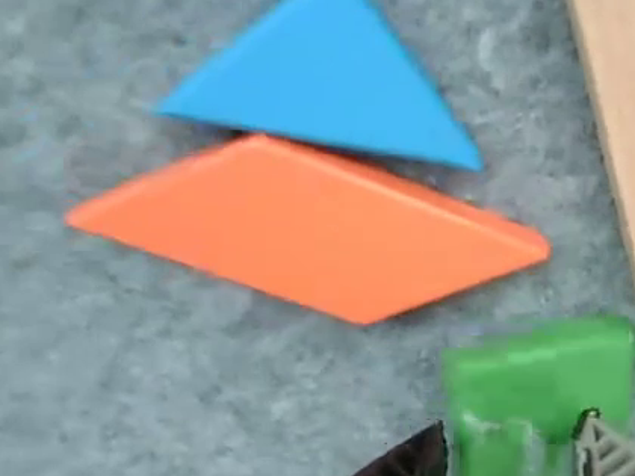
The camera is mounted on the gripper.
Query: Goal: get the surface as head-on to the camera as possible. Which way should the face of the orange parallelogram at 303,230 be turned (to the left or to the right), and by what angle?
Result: Turn it 11° right.
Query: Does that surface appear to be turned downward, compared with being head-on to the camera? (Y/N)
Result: Y
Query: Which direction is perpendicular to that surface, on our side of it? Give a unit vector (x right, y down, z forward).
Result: [-0.16, 0.40, -0.90]
